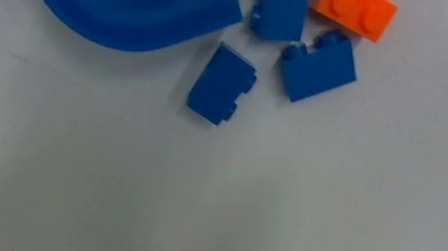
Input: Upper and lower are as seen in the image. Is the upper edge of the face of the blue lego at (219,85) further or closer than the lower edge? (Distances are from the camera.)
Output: closer
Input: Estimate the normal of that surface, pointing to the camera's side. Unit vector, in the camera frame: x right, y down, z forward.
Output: [0.01, 0.27, -0.96]
